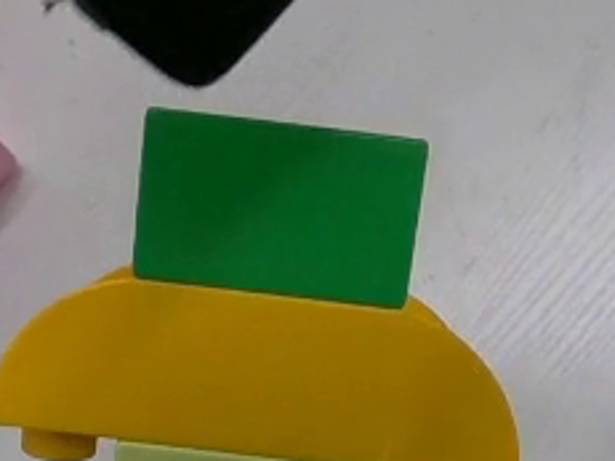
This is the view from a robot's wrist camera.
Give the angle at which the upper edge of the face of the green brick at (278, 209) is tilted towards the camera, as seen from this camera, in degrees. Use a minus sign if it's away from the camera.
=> 2
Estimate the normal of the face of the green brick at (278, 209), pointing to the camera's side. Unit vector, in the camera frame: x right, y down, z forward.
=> (0.01, 0.06, -1.00)
